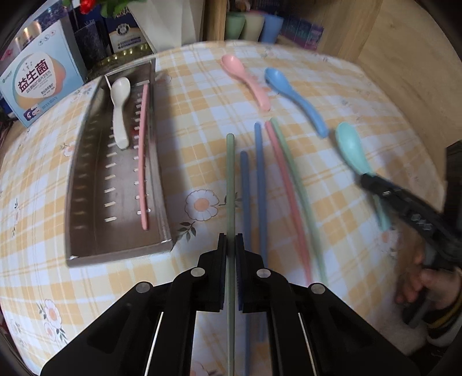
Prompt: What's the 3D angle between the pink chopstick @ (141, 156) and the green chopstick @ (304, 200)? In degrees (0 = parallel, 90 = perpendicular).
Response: 4°.

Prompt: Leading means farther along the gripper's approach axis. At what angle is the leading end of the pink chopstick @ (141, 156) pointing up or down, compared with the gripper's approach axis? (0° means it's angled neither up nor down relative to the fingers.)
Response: Up by 52°.

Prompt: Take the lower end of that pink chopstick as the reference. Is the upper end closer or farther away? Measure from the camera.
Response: Farther away.

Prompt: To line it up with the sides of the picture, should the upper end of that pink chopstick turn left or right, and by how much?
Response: 0°.

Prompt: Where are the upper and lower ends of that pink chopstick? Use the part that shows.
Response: (146, 83) and (145, 229)

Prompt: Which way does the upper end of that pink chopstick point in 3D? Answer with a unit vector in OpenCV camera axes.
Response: (-0.26, -0.89, 0.38)

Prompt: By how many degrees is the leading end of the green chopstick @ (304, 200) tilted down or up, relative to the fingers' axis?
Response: Up by 53°.

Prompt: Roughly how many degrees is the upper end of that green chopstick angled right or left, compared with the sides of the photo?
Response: Left by 18°.

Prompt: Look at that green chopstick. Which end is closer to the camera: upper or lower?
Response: The lower end.

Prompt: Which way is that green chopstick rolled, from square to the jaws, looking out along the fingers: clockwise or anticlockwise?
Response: Anticlockwise.

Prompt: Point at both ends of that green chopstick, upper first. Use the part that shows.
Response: (271, 117) and (325, 285)

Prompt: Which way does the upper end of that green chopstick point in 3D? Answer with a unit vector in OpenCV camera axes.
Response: (-0.19, -0.90, 0.38)

